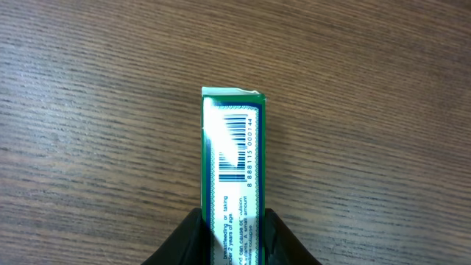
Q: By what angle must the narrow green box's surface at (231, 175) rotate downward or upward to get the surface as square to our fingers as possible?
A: Turn it 22 degrees down.
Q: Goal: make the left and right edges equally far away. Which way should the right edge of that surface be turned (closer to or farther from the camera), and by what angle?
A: Turn it 4 degrees closer to the camera.
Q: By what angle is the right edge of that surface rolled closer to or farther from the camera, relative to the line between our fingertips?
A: 4 degrees farther.
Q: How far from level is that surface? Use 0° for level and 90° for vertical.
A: 12 degrees.
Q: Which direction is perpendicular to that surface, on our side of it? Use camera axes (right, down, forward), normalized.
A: (0.08, 0.05, -1.00)
